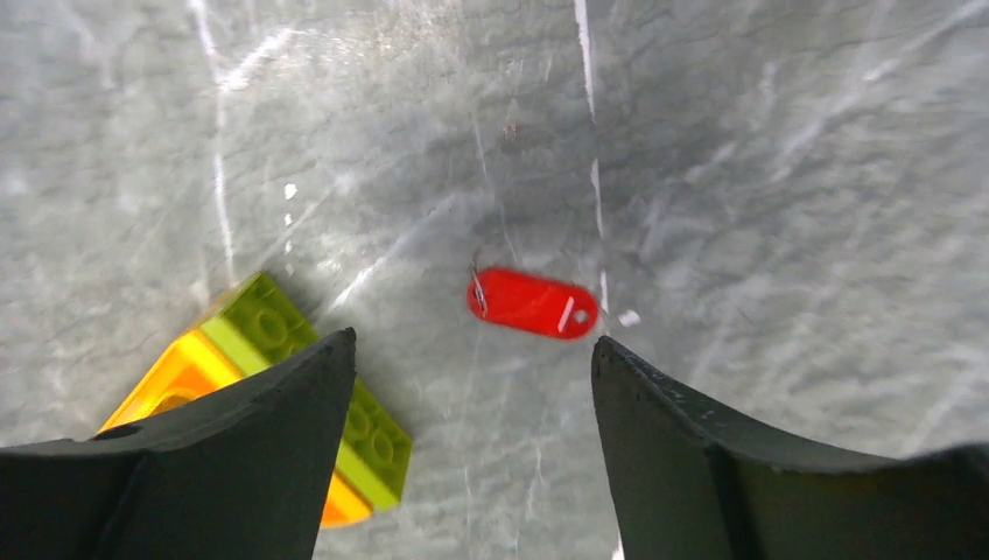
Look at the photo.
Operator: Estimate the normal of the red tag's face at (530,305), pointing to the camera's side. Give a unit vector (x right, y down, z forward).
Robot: (0.02, 0.41, -0.91)
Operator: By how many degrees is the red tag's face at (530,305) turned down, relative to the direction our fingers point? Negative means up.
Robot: -26
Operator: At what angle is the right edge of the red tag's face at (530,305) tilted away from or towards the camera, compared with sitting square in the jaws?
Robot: away by 1°
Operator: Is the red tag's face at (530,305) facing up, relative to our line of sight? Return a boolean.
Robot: false
